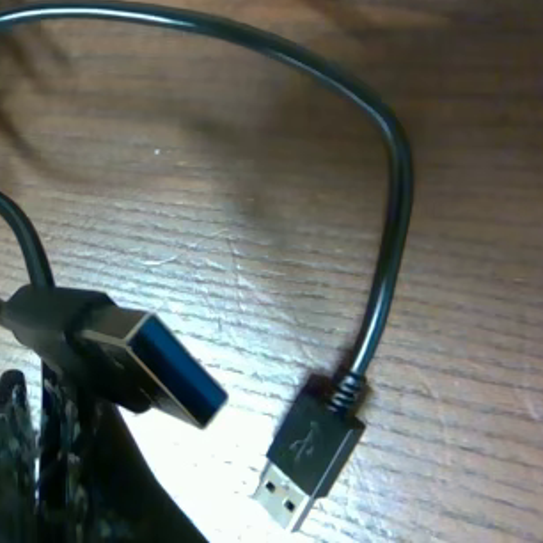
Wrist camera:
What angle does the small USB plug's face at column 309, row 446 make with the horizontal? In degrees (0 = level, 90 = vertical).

25°

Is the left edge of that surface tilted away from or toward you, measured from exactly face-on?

Away from me

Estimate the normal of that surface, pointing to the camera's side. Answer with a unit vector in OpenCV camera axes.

[-0.44, -0.09, -0.89]

